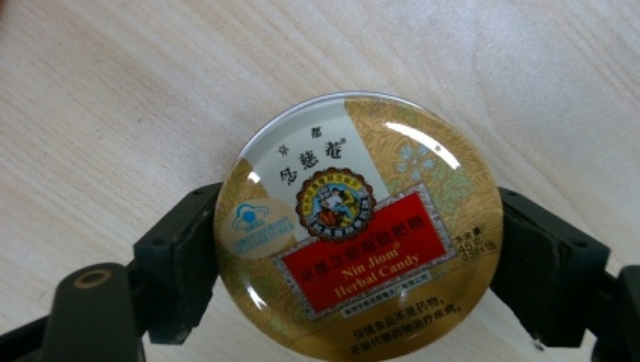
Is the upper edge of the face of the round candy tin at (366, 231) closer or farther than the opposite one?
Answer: closer
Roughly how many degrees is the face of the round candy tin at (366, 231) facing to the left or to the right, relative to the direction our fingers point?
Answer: 0°
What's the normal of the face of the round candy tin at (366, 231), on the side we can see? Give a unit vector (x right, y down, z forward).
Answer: [0.00, 0.24, -0.97]
